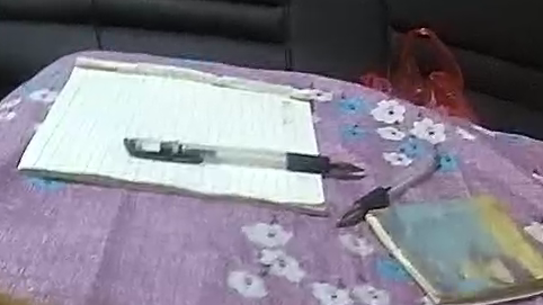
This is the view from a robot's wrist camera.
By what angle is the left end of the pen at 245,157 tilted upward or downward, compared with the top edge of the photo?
upward by 5°
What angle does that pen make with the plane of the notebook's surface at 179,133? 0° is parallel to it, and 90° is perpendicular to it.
2°
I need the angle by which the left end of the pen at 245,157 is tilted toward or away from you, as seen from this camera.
toward me by 8°
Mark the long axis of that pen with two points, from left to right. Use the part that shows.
125,150 and 363,170
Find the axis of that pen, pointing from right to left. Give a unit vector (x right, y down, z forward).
x=-0.98, y=-0.04, z=-0.18
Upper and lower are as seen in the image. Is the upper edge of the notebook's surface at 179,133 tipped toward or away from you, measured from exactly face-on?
away from me
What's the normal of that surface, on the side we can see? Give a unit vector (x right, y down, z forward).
x=0.15, y=-0.88, z=-0.45
